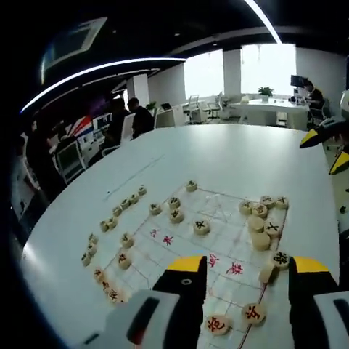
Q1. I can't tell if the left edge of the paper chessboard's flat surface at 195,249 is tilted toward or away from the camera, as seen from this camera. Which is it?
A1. Away.

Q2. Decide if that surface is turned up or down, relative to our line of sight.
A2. Up.

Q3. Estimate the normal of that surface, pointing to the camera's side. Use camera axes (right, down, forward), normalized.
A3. (-0.28, -0.85, -0.45)

